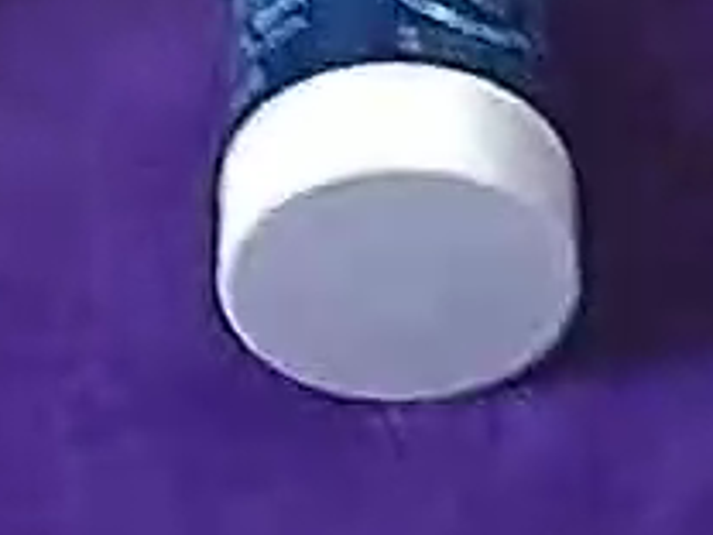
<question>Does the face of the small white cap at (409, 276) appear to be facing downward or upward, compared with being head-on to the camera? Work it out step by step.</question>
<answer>Normal (right, down, forward): [-0.02, 0.71, -0.70]
Result: down</answer>
